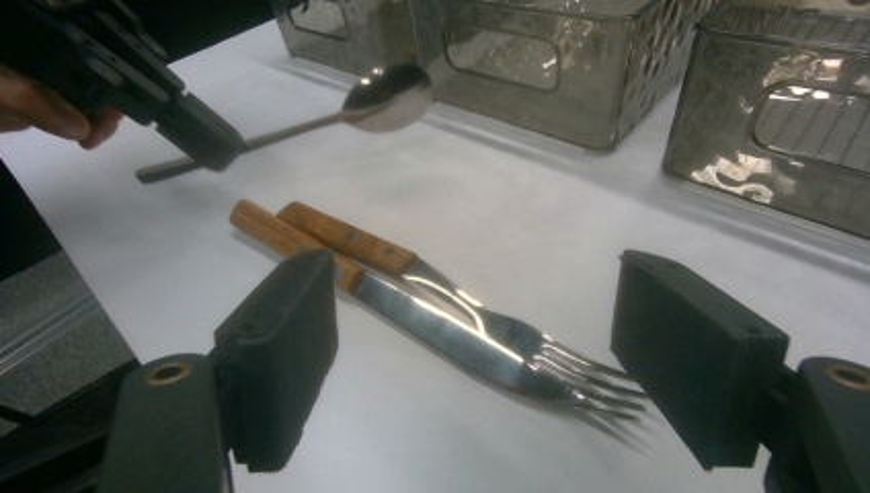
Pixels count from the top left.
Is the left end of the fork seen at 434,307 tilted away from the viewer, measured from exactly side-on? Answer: Yes
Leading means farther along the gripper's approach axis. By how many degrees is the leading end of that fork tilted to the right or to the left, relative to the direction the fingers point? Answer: 55° left
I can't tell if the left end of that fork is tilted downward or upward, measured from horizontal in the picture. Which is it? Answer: Up
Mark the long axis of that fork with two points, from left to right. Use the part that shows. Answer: 246,192 and 634,428
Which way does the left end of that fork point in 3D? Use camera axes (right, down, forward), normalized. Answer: x=-0.79, y=-0.42, z=0.44
